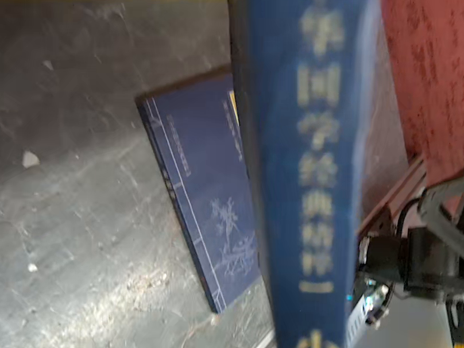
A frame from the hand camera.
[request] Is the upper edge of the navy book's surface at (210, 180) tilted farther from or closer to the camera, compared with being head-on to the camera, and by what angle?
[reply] Closer to the camera by 1 degree.
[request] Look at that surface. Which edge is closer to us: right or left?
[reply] The left edge.
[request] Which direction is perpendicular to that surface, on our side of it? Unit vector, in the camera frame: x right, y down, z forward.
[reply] x=0.65, y=0.00, z=-0.76
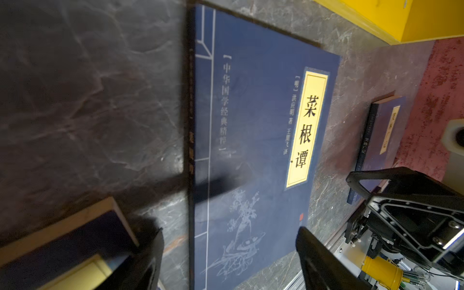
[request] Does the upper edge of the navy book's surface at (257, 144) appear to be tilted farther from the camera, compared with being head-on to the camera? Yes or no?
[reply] No.
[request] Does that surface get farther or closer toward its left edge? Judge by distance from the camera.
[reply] Closer.
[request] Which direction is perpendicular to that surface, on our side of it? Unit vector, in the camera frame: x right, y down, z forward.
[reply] x=0.55, y=0.27, z=-0.79
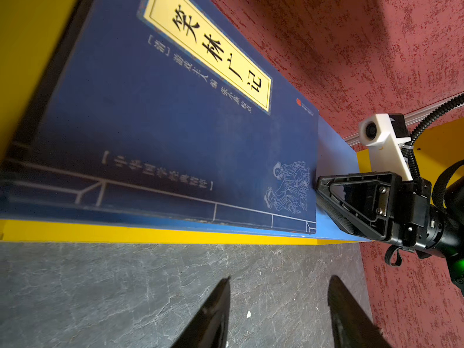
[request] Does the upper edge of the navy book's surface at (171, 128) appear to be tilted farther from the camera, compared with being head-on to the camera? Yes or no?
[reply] Yes.
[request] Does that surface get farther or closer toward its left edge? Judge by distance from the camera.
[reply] Closer.
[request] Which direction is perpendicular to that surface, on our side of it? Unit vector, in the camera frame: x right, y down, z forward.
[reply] x=0.61, y=-0.19, z=-0.77
